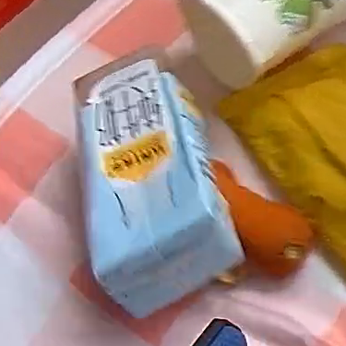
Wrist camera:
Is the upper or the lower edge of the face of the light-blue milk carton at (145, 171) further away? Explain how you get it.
Normal (right, down, forward): x=-0.43, y=-0.52, z=-0.73
Result: Upper.
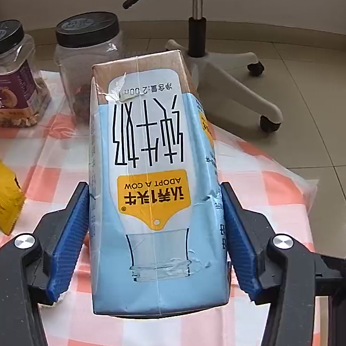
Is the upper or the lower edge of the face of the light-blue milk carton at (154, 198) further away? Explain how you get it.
Normal (right, down, forward): x=-0.04, y=-0.33, z=-0.94
Result: Upper.
